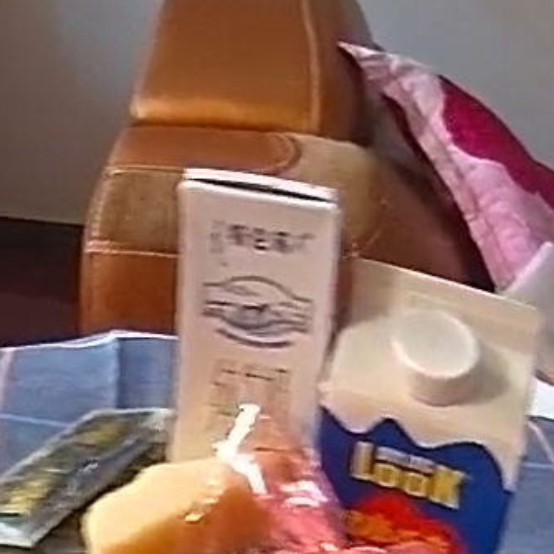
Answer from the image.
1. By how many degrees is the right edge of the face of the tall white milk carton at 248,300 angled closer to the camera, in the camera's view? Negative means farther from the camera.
5
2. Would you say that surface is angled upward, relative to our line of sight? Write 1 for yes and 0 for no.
0
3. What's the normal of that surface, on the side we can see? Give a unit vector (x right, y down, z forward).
x=-0.05, y=0.28, z=-0.96
